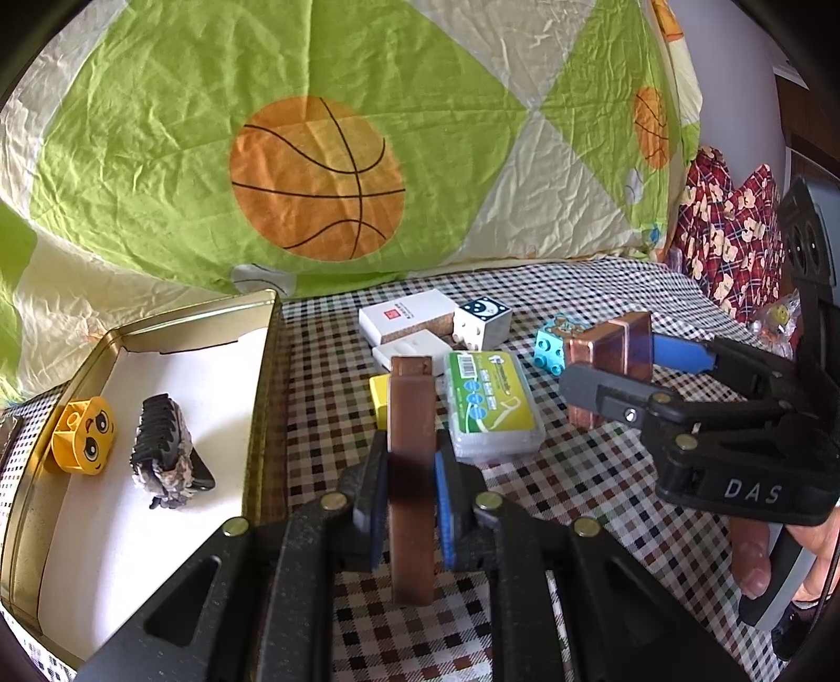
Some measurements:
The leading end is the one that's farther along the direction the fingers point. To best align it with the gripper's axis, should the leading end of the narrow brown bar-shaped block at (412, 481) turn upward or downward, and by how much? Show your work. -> Ends: upper (409, 356); lower (415, 605)
Axis, lower to upper (right, down, forward): x=-0.03, y=-0.98, z=0.20
Fingers: x=-0.04, y=-0.21, z=0.98
Result: turn it 66° downward
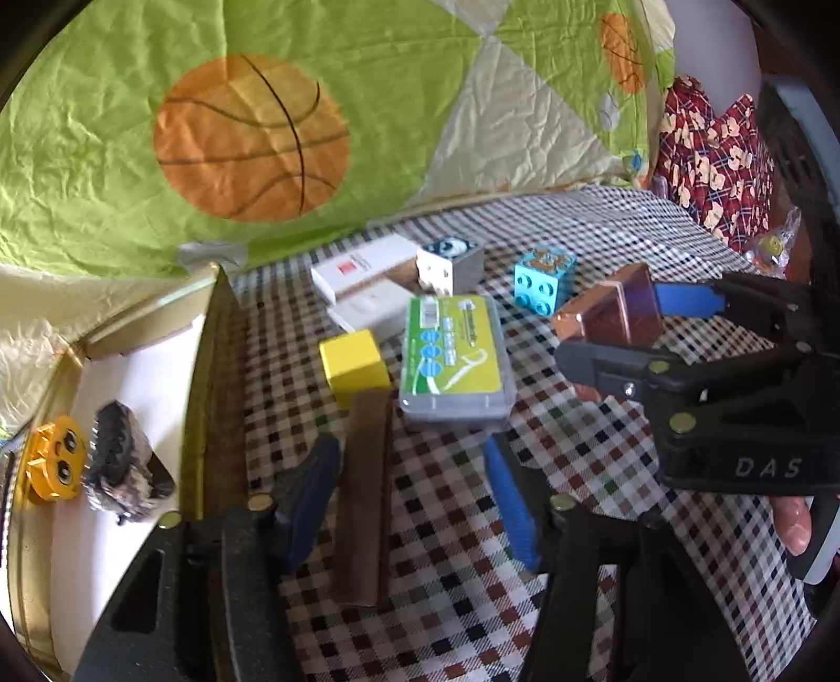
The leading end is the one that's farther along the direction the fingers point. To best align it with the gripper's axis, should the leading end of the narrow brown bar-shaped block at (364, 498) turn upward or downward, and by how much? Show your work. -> Ends: upper (371, 387); lower (360, 607)
Axis, lower to upper (right, down, forward): x=-0.04, y=-0.66, z=0.75
Fingers: x=-0.04, y=-0.21, z=0.98
Result: turn it 29° downward
